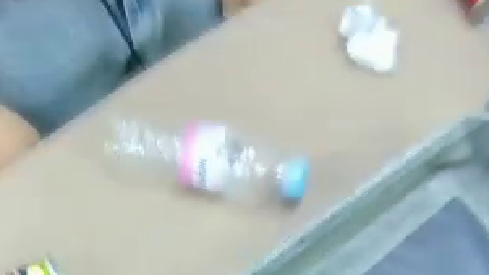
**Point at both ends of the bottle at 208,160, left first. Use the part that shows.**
109,138 and 306,186

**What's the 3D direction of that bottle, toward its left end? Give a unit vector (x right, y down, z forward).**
x=-0.97, y=-0.22, z=0.10

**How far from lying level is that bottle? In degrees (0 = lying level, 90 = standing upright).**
0 degrees

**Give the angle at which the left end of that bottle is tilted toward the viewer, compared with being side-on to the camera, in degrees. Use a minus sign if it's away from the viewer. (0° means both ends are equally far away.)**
-9

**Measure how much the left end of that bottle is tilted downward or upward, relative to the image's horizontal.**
14 degrees up

